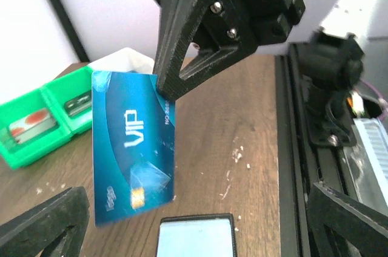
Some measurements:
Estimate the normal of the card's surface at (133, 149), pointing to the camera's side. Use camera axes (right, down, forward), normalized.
[0.67, 0.15, -0.73]
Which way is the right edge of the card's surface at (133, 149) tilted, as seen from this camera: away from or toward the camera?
Away.
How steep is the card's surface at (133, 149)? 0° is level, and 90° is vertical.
74°.
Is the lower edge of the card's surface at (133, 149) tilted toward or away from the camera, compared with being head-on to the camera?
Away.
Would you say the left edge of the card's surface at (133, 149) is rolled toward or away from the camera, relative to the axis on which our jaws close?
Toward.
